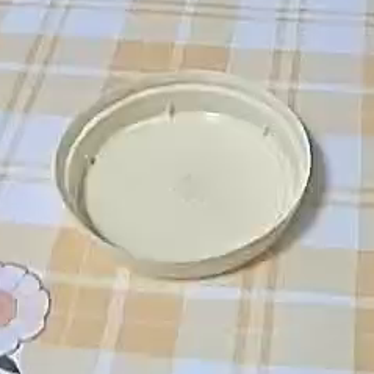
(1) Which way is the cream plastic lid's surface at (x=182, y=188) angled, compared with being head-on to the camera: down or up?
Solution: up
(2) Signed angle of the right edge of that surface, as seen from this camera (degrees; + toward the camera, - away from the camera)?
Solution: 6
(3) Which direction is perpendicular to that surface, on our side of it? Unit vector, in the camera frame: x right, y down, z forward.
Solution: x=-0.08, y=-0.66, z=-0.75
